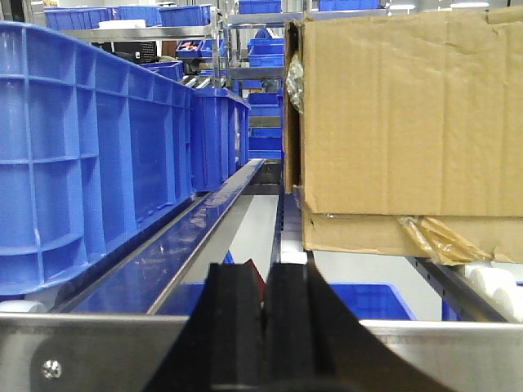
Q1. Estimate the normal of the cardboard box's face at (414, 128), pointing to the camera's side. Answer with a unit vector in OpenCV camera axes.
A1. [-0.18, 0.15, -0.97]

